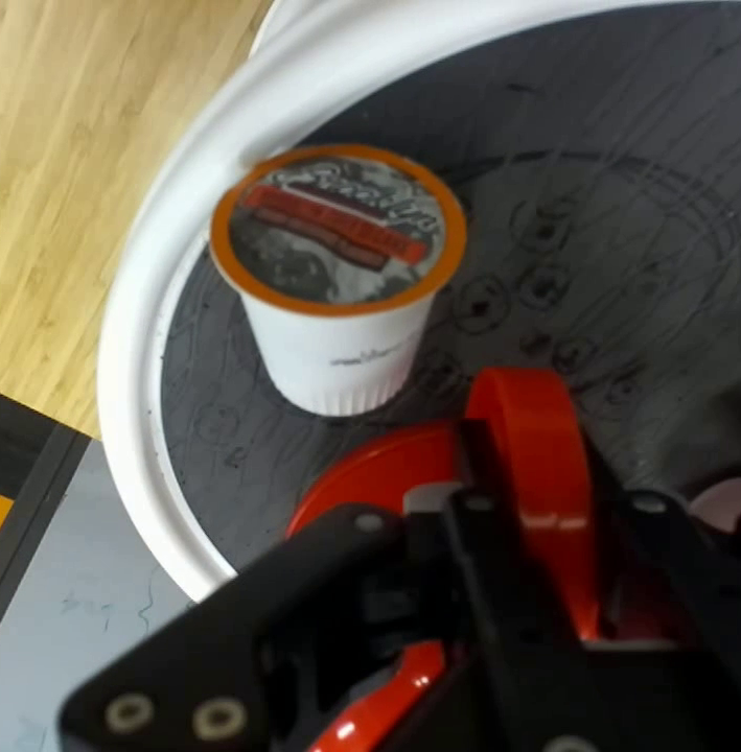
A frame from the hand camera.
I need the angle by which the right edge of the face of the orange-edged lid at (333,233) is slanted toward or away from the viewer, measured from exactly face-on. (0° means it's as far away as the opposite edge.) Toward by 4 degrees.
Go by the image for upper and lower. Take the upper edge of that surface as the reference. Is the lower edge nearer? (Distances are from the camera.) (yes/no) Yes.
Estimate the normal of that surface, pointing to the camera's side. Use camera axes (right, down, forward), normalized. (-0.01, -0.58, -0.82)
